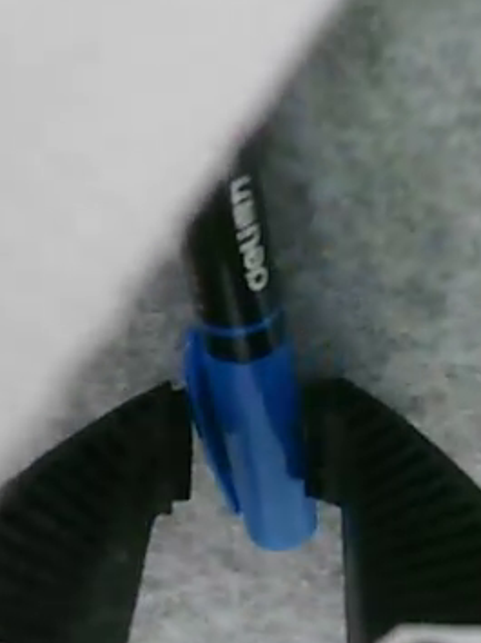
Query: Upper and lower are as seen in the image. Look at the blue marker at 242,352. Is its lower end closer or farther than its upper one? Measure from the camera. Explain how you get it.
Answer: Ends: lower 267,552; upper 218,164
Axis, upper to lower (right, down, forward): x=0.10, y=0.78, z=0.62
Result: Farther
